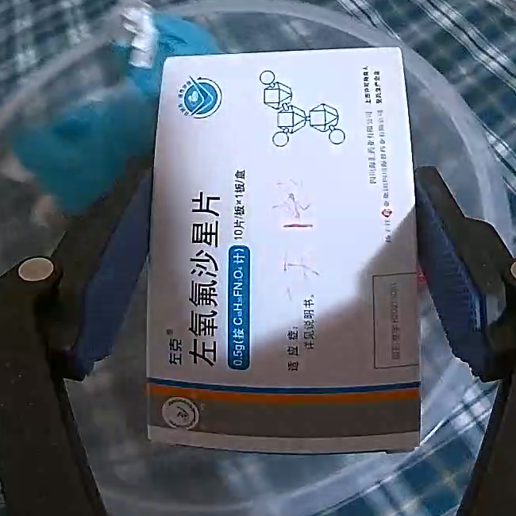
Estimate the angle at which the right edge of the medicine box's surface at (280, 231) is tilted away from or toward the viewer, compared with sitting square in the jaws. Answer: 6 degrees toward
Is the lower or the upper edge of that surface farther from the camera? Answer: Upper
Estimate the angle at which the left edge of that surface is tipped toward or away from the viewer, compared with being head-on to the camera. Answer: 6 degrees away
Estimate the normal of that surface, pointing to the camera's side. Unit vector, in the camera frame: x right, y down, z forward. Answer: [-0.14, -0.16, -0.98]
